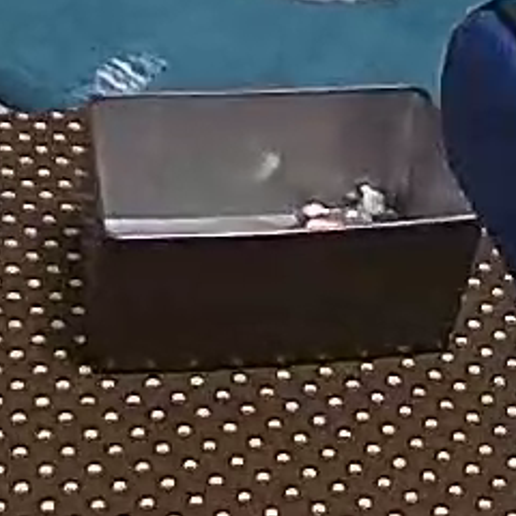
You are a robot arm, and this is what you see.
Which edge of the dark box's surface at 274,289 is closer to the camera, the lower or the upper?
the upper edge
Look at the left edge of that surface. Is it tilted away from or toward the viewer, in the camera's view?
toward the viewer
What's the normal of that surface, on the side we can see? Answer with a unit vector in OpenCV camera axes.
(0.20, 0.64, -0.74)
